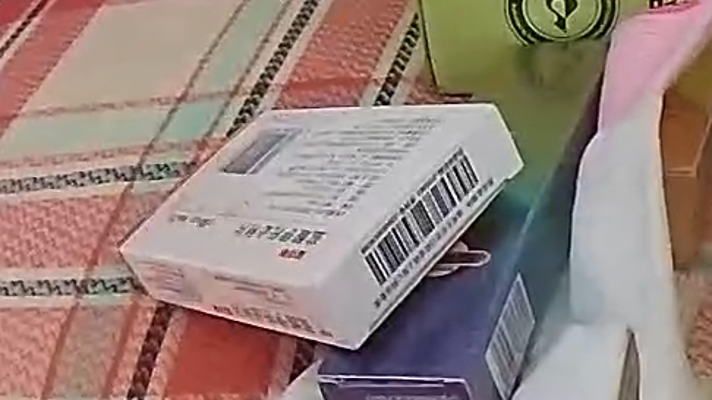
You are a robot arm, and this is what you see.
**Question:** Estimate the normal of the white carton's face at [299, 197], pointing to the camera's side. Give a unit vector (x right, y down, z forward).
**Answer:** [-0.47, -0.79, -0.39]

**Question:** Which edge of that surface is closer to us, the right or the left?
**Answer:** right

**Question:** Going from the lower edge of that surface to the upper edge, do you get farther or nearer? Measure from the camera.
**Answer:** farther

